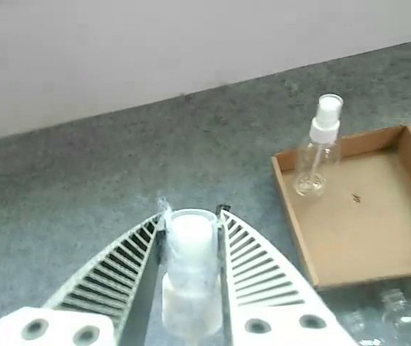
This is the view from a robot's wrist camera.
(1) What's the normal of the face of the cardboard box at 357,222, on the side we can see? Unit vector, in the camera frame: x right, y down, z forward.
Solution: x=-0.16, y=-0.48, z=-0.86
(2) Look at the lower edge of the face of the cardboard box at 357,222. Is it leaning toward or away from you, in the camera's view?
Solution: Toward.
